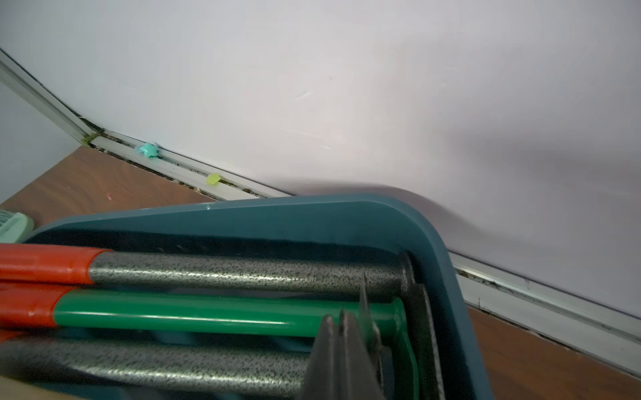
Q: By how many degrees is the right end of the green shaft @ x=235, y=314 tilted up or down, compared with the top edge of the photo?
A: 1 deg down.
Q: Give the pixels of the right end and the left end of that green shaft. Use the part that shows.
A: x=358, y=318 and x=52, y=311
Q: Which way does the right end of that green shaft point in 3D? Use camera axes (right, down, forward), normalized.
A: [1.00, 0.03, -0.04]
